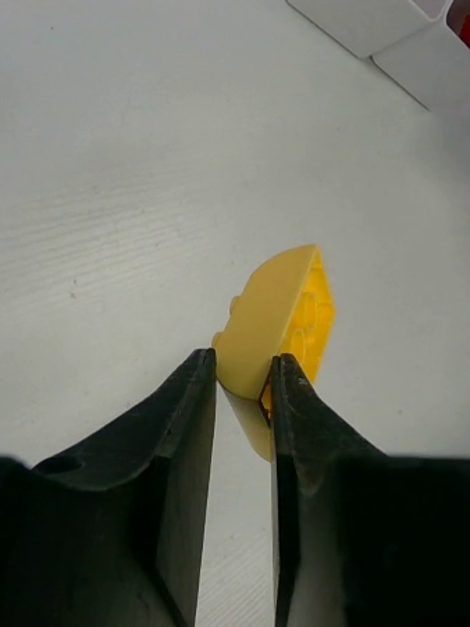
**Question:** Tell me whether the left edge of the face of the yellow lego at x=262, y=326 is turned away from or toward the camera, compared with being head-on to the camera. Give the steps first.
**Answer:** Normal (right, down, forward): x=-0.35, y=-0.69, z=-0.64
Result: away from the camera

